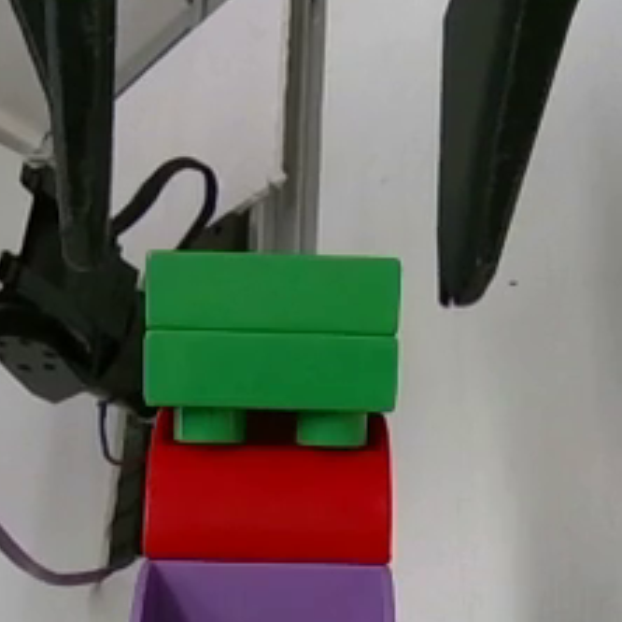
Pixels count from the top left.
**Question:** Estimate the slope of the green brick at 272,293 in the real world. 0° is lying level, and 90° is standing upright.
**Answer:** 45 degrees

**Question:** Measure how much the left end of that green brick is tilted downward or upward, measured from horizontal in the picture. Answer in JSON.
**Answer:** {"direction": "up", "degrees": 1}

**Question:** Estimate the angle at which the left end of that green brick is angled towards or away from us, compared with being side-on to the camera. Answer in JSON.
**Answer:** {"direction": "away", "degrees": 3}

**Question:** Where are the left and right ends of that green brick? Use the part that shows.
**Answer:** 146,292 and 398,295

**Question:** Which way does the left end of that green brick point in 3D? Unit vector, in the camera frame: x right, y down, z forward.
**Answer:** [-1.00, -0.01, 0.01]

